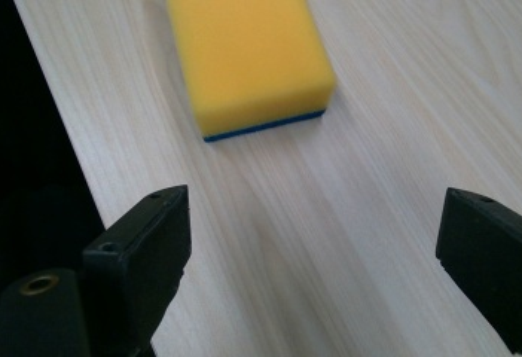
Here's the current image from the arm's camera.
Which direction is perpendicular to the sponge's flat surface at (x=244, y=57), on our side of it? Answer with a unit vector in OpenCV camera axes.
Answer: [0.01, -0.24, -0.97]
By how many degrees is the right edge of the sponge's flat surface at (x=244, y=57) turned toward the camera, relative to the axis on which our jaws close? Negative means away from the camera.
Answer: -4
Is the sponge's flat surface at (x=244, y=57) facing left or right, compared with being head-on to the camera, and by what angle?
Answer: 2 degrees left
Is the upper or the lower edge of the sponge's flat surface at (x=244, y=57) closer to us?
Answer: The lower edge
